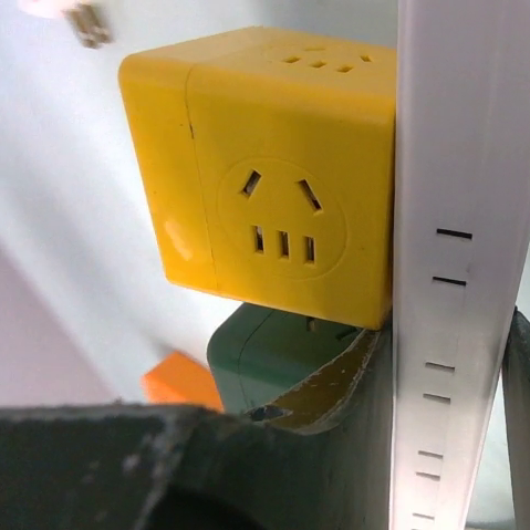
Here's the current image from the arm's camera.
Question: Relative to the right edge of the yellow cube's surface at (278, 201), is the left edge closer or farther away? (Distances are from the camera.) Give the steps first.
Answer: Normal (right, down, forward): [-0.48, 0.51, -0.72]
Result: farther away

